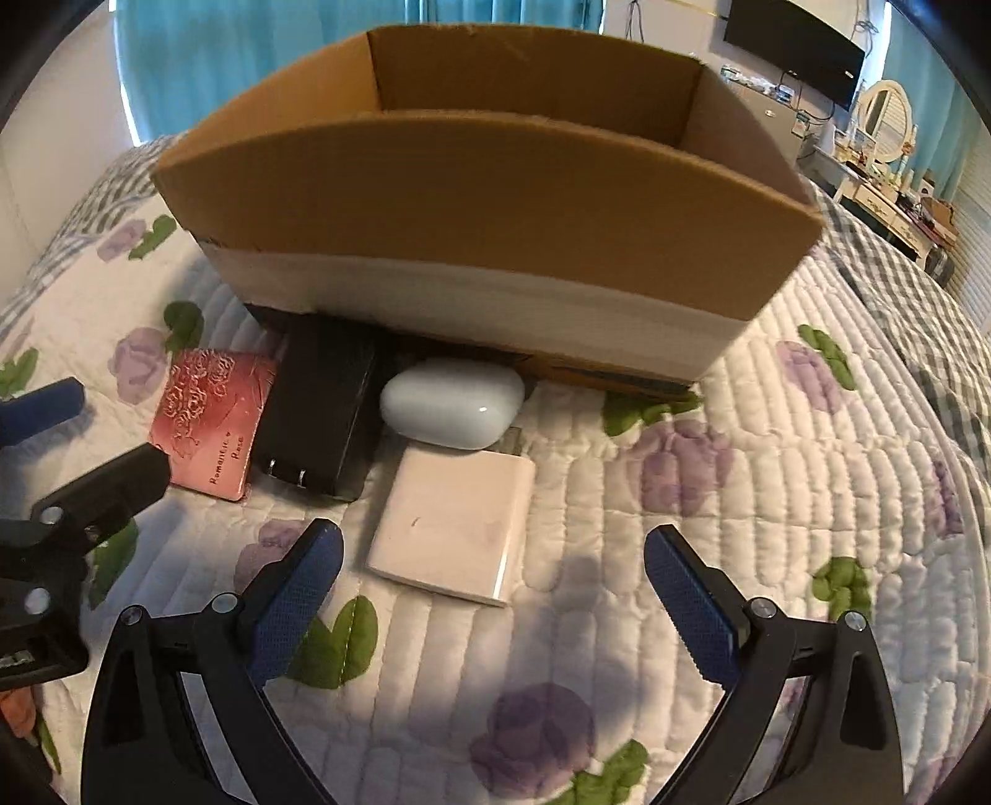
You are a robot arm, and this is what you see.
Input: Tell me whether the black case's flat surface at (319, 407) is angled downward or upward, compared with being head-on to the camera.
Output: Upward.
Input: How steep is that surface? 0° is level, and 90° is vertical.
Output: 18°.
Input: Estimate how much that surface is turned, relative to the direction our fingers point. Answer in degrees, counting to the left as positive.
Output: -5
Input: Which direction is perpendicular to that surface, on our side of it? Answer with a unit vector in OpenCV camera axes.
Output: [0.08, -0.34, -0.94]
